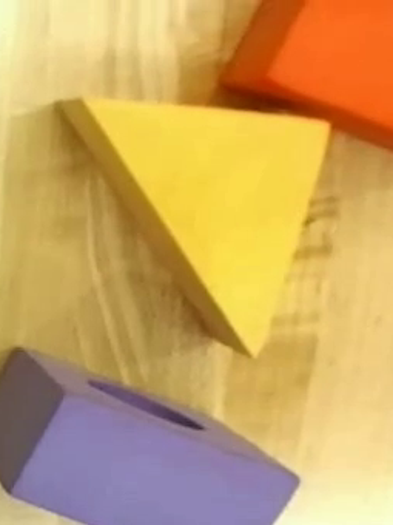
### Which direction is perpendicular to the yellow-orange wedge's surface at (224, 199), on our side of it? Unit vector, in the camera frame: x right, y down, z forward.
x=0.26, y=0.15, z=-0.95

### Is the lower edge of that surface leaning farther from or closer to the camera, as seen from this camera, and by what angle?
Farther by 7 degrees

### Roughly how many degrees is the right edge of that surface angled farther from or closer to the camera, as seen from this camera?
Farther by 16 degrees

